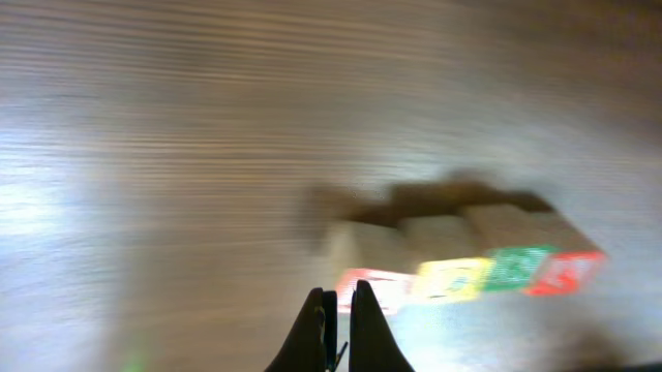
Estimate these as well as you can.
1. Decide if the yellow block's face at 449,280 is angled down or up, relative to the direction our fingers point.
down
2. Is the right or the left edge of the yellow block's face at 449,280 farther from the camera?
the right edge
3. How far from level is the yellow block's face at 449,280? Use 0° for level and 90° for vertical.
0 degrees
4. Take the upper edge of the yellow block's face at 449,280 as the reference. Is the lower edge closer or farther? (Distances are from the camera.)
farther
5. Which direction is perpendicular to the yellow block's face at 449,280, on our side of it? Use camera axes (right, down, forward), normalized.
(0.16, 0.56, -0.81)
